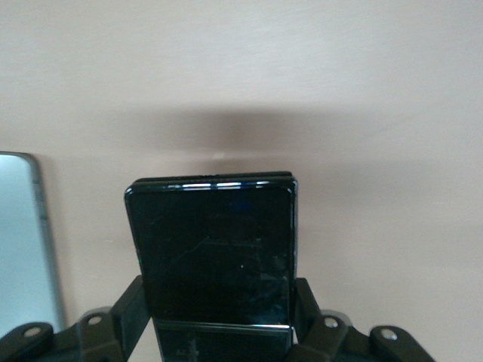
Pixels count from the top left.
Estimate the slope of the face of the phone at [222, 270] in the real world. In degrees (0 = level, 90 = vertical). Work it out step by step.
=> Normal (right, down, forward): (-0.06, 0.34, -0.94)
Up: (-0.06, 0.29, -0.95)
Result: 3 deg
